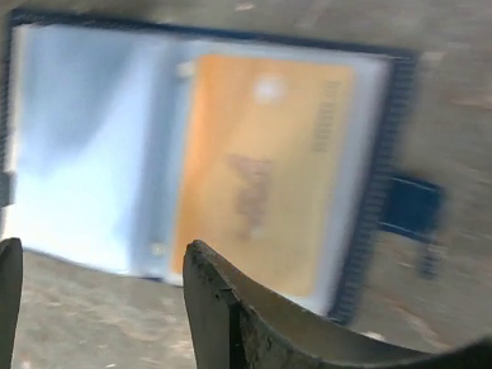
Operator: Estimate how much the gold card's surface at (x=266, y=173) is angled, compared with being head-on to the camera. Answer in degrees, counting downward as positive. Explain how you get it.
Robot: Normal (right, down, forward): (-0.03, 0.16, -0.99)
Result: 8
